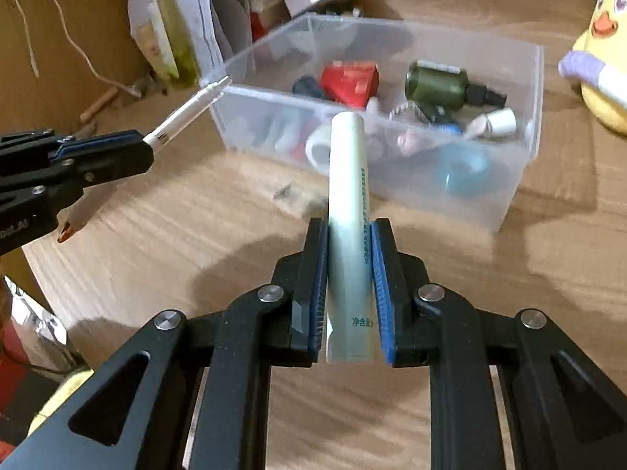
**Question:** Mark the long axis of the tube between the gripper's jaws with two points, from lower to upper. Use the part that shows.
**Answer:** <352, 362> and <347, 111>

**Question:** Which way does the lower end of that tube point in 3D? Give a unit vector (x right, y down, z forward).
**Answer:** x=-0.04, y=0.91, z=-0.41

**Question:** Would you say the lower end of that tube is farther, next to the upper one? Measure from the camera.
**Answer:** No

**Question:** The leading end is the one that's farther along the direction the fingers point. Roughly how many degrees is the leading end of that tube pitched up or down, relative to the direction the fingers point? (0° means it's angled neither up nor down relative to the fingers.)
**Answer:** Up by 36°

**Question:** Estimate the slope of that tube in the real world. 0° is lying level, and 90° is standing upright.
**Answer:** 11°

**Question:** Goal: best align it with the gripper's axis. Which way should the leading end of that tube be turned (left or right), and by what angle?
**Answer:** Turn it right by 1°

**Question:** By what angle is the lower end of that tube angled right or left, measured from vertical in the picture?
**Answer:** Right by 1°

